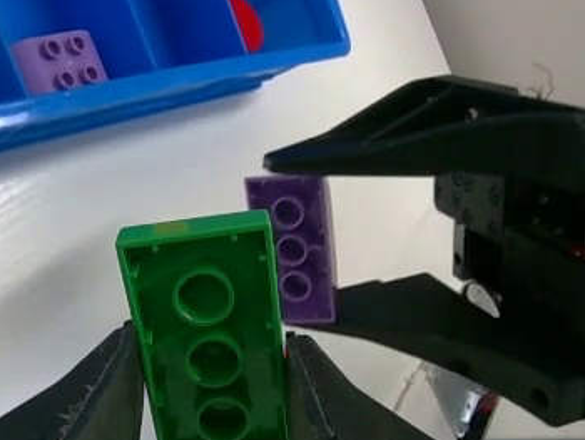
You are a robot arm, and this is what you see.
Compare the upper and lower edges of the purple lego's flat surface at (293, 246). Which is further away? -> lower
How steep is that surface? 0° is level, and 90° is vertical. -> 60 degrees
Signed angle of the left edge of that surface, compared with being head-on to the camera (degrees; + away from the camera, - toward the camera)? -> 4
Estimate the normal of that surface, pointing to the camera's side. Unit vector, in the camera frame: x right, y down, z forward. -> (-0.06, 0.21, -0.98)
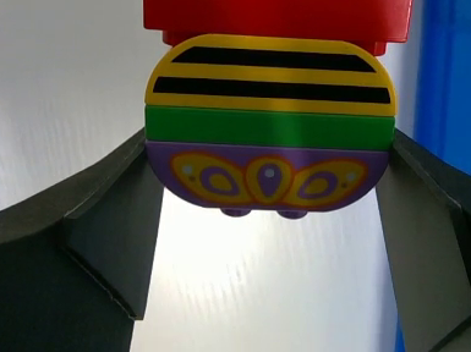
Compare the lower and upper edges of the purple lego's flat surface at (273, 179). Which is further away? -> lower
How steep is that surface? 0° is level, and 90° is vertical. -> 20 degrees
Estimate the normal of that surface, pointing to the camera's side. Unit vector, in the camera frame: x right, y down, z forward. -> (-0.06, 0.53, -0.84)
